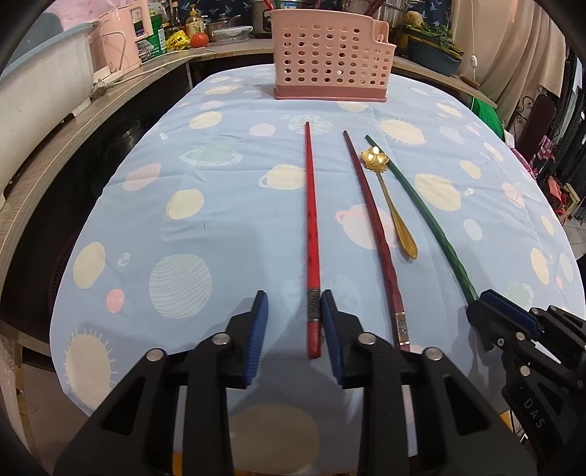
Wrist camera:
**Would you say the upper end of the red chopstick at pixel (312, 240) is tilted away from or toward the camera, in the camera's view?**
Away.

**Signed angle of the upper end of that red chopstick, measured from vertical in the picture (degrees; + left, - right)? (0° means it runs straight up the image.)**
2

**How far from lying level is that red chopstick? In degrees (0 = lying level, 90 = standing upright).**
1°.

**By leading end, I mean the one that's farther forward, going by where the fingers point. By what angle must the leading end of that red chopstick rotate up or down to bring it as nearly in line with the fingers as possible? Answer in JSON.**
{"turn": "down", "degrees": 40}

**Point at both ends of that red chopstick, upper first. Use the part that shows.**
(307, 122) and (314, 359)

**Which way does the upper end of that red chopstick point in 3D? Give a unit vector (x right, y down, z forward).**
x=0.02, y=-0.82, z=0.57

